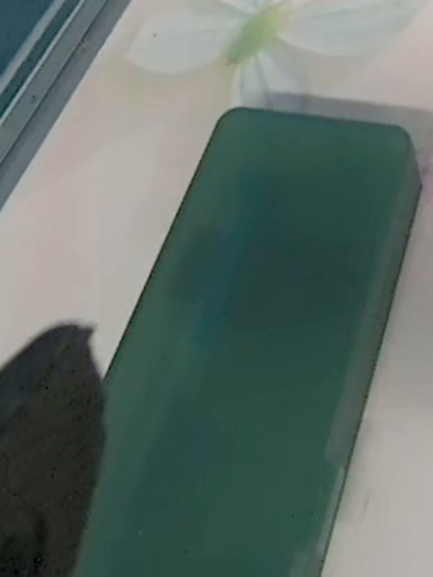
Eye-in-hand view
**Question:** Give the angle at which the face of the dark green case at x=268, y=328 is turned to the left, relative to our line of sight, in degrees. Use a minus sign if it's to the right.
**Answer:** 14

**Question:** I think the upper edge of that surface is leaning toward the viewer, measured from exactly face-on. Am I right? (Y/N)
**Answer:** N

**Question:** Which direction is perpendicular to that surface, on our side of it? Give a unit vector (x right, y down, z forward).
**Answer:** x=-0.27, y=-0.37, z=-0.89

